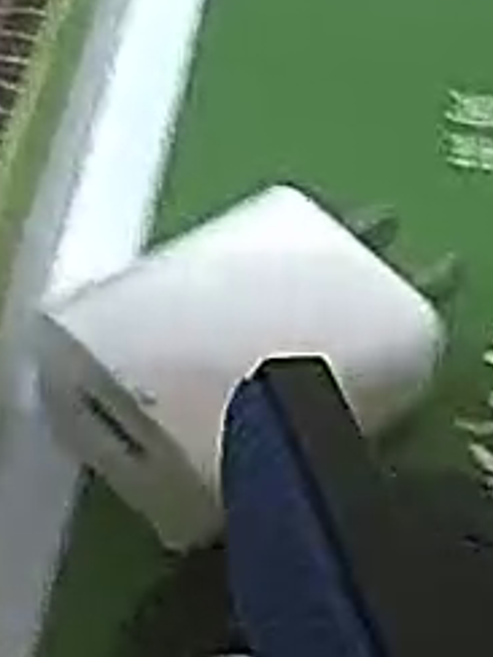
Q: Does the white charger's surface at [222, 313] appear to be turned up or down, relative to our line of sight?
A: up
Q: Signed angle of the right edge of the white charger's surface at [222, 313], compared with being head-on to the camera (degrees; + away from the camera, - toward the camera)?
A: 6
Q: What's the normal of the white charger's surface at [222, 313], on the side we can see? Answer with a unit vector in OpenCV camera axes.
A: (0.10, -0.65, -0.75)
